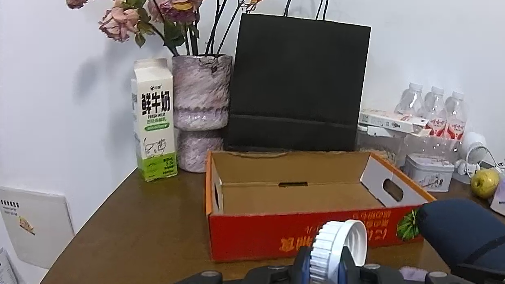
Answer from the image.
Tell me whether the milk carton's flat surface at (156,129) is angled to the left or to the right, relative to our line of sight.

right

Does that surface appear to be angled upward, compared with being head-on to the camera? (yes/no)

no

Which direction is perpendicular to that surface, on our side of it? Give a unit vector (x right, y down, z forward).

(0.53, 0.25, -0.81)

